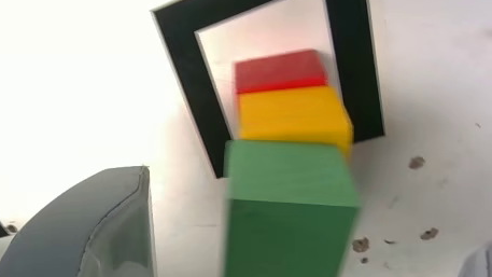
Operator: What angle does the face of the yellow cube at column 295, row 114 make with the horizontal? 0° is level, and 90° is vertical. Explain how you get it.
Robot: Normal (right, down, forward): (-0.07, -0.87, -0.49)
Up: (0.02, 0.46, -0.89)
Result: 88°
